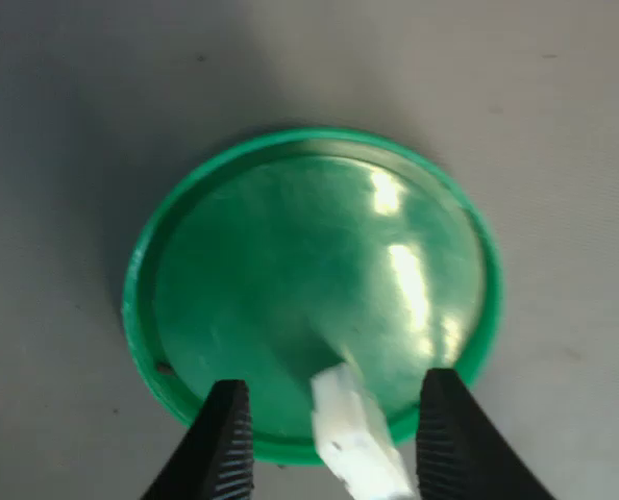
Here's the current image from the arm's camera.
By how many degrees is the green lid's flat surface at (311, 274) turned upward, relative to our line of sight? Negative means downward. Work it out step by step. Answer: Normal (right, down, forward): [0.10, 0.37, -0.92]
Result: -24
